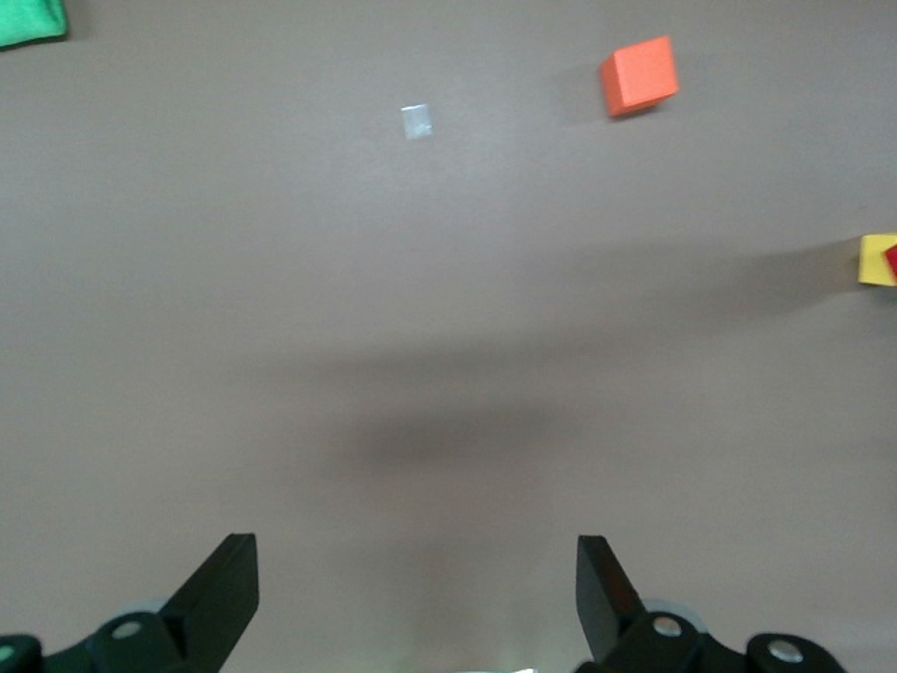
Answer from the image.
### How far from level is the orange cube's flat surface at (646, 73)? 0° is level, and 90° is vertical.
3 degrees

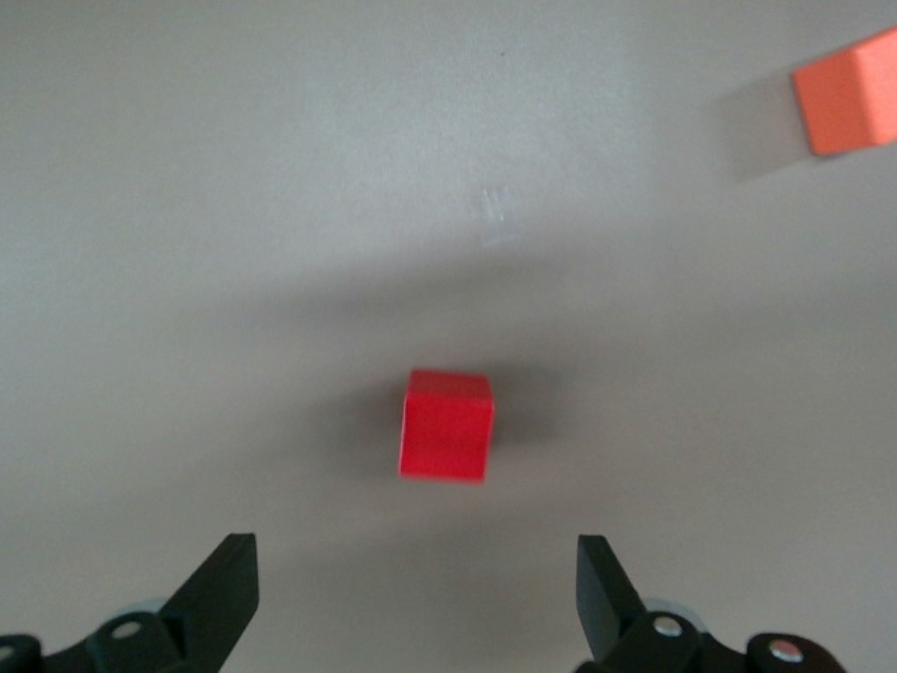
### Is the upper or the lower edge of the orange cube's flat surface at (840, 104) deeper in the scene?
lower

